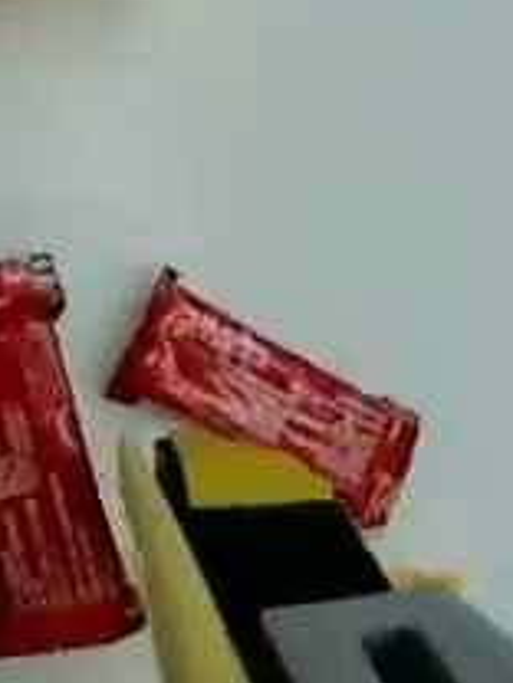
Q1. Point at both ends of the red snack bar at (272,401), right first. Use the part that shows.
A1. (415,471) and (129,326)

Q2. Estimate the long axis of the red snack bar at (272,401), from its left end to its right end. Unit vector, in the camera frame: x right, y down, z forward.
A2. [0.84, 0.46, 0.28]

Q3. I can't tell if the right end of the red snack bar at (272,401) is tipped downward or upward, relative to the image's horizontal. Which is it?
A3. Down

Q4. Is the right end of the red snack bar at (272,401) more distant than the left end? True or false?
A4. True

